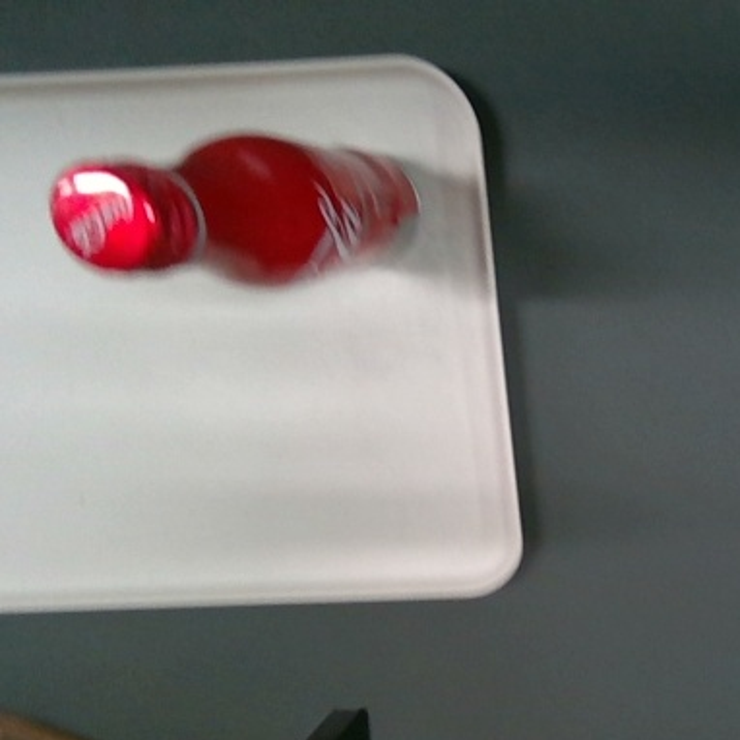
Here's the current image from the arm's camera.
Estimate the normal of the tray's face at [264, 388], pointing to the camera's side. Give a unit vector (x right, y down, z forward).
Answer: [-0.32, 0.22, -0.92]
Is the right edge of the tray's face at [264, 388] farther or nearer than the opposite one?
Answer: Nearer.
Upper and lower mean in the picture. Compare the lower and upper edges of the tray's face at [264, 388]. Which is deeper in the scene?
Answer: The lower edge.
